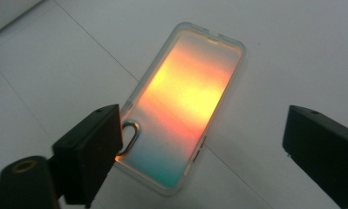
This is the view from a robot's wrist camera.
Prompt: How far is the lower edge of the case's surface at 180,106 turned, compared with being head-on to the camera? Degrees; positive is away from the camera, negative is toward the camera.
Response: -17

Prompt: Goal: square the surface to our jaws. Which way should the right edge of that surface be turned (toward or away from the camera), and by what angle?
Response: turn it away from the camera by 4 deg

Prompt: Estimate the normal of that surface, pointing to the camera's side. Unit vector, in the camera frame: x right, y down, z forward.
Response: (-0.12, -0.30, -0.95)

